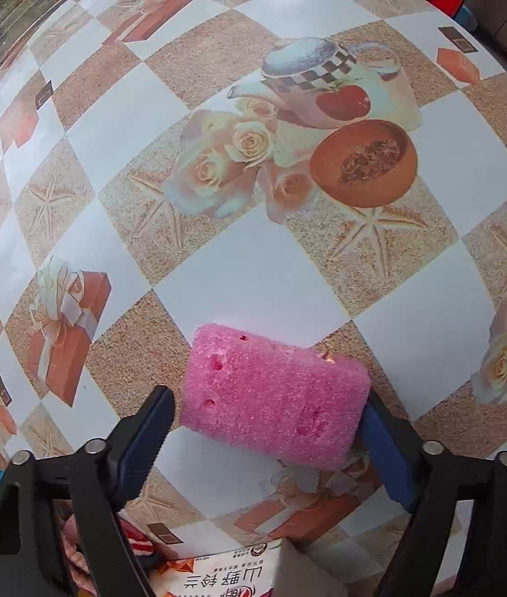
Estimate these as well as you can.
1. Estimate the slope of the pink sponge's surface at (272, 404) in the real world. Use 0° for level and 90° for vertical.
7°
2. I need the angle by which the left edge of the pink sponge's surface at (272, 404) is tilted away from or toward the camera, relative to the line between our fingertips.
away from the camera by 8°
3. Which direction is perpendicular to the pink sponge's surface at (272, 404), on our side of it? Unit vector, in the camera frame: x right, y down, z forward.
x=-0.16, y=-0.04, z=-0.99
